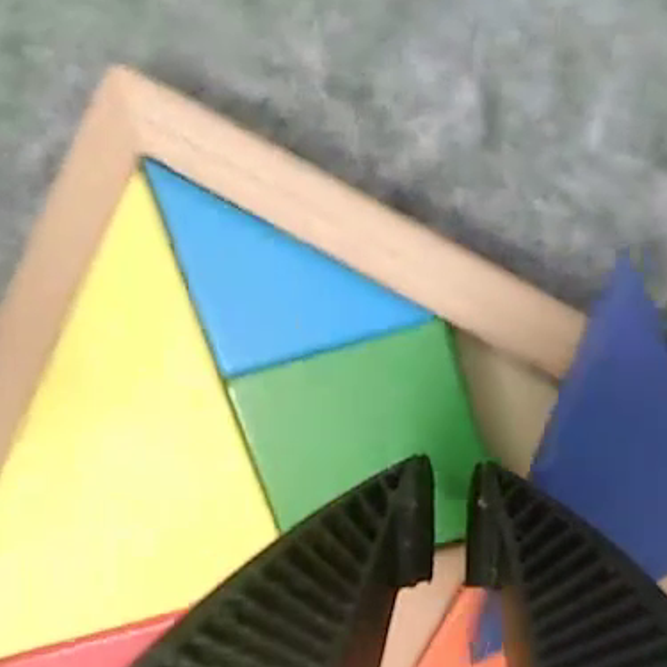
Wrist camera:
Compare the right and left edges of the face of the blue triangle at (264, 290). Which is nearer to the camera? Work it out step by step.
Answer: Normal (right, down, forward): (-0.15, 0.16, -0.98)
Result: The right edge.
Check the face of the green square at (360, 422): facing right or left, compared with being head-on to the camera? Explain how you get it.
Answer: Normal (right, down, forward): (-0.17, 0.17, -0.97)
Result: Left.
